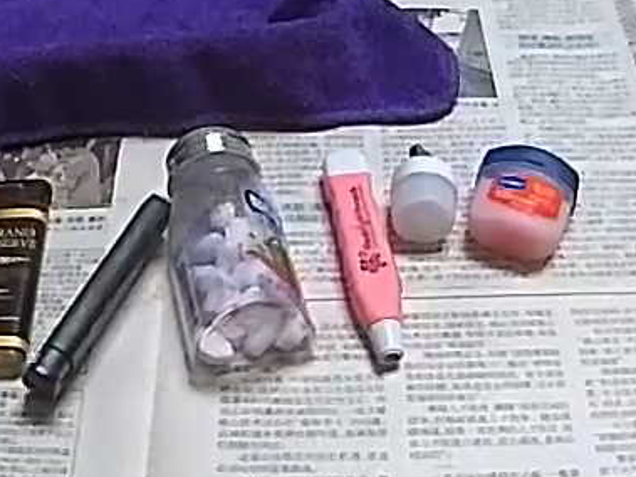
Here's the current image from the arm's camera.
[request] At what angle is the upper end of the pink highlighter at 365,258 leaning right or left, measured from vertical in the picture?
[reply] left by 14°
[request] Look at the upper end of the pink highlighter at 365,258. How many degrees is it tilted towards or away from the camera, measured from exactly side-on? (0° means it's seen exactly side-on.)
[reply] away by 37°
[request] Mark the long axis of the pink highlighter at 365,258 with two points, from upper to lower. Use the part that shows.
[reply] 338,146 and 391,369
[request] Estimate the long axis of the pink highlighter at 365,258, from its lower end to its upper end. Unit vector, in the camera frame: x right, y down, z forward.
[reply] (-0.16, -0.77, 0.62)
